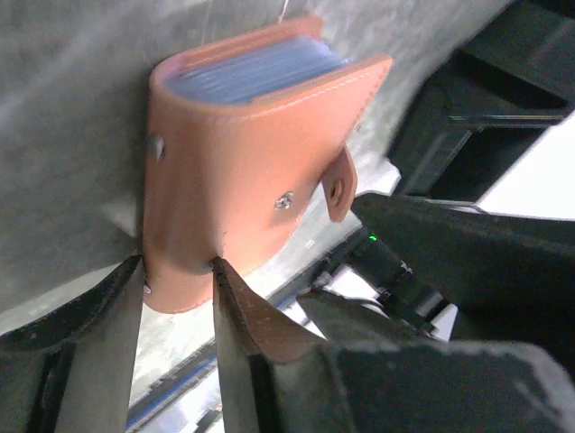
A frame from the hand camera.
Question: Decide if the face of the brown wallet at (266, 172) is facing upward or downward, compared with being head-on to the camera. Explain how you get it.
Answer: Normal (right, down, forward): x=0.64, y=0.70, z=-0.33
Result: Down.

